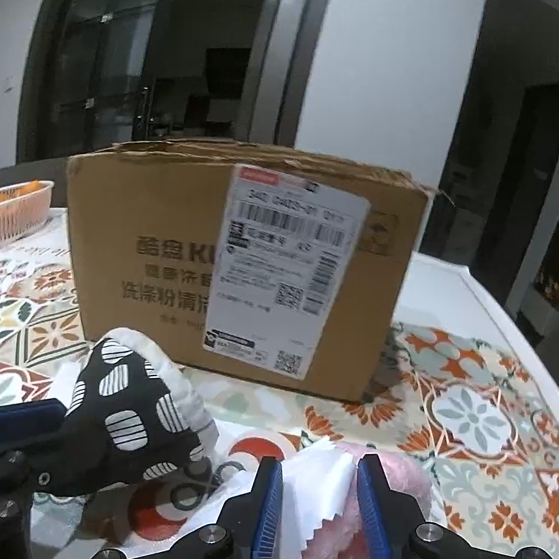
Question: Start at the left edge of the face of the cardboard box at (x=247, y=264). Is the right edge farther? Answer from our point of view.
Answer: no

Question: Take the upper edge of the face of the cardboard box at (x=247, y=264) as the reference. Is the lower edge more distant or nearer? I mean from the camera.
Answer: more distant

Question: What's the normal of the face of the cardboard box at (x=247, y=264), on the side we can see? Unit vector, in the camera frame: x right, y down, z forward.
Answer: [-0.21, 0.39, -0.90]

